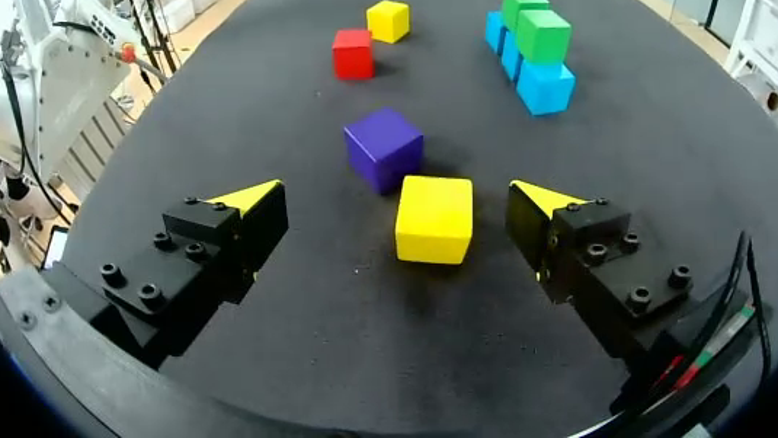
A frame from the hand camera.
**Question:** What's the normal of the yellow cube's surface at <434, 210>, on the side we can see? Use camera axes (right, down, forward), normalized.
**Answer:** (-0.05, -0.48, -0.88)

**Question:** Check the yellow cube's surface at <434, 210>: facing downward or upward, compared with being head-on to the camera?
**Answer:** Up

